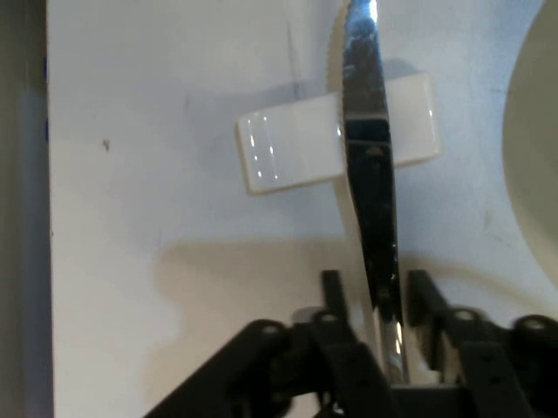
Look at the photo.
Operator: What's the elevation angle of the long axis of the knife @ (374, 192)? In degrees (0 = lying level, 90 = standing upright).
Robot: 1°
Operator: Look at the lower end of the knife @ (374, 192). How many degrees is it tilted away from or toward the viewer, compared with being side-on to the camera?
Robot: away by 2°
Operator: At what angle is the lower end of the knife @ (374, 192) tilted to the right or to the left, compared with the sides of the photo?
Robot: right by 6°
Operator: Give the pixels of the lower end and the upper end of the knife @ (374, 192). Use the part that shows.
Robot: (396, 382) and (353, 0)
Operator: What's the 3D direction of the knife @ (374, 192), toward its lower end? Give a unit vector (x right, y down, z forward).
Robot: (0.12, 0.99, 0.04)
